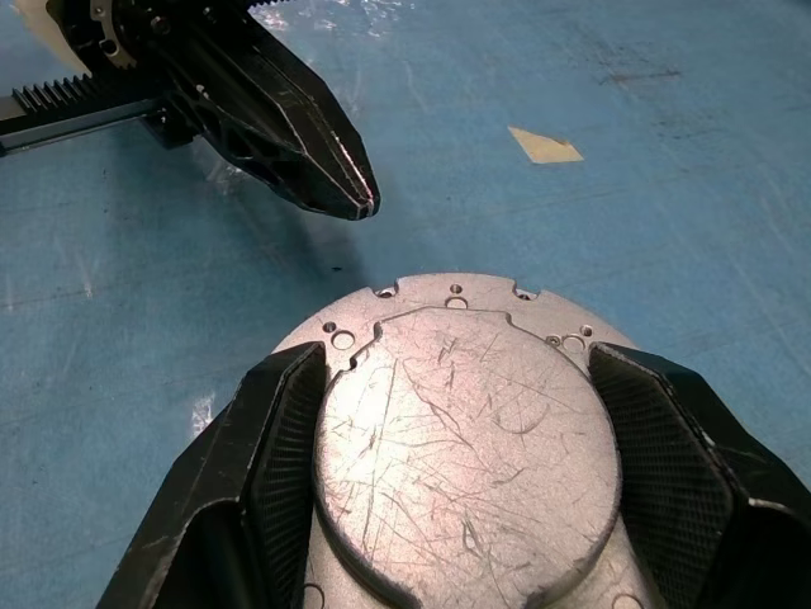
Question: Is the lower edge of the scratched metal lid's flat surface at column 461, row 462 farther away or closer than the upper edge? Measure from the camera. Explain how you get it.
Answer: Normal (right, down, forward): [0.00, -0.68, -0.73]
Result: Closer

